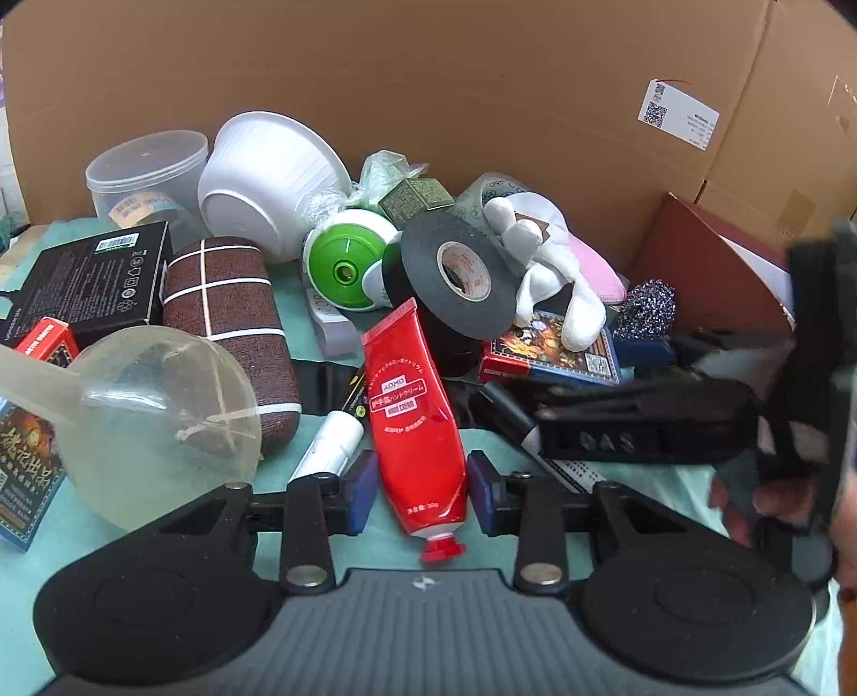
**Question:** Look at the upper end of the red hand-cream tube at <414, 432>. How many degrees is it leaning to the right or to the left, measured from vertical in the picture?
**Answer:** left by 12 degrees

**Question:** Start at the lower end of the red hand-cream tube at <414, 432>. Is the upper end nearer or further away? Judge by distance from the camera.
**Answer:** further away

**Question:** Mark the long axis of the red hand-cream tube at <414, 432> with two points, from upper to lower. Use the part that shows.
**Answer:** <386, 303> and <443, 560>

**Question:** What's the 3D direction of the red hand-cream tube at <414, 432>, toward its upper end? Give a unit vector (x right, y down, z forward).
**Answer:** [-0.22, -0.82, 0.53]

